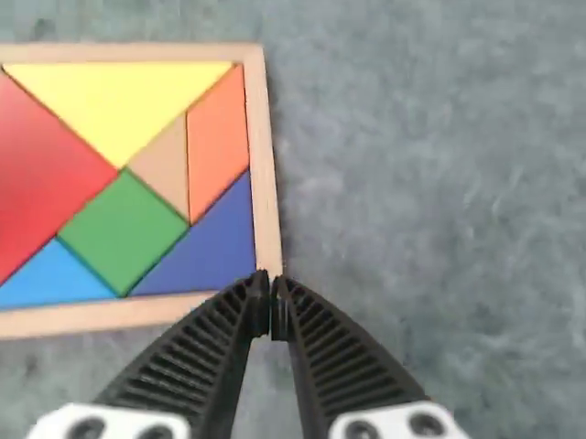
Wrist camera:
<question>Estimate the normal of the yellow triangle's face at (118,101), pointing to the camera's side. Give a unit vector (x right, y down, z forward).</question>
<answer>(0.10, -0.28, -0.95)</answer>
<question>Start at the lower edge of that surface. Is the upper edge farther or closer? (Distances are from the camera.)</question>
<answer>farther</answer>
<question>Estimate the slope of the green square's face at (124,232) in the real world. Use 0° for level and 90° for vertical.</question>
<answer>1 deg</answer>
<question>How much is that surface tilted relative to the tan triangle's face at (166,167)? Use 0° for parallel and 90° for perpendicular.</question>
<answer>0 deg</answer>
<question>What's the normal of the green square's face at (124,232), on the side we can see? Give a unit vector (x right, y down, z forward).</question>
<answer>(0.09, -0.27, -0.96)</answer>
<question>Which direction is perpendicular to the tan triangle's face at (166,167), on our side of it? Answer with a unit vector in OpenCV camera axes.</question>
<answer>(0.10, -0.27, -0.96)</answer>
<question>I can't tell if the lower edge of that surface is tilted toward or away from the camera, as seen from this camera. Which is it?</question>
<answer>toward</answer>
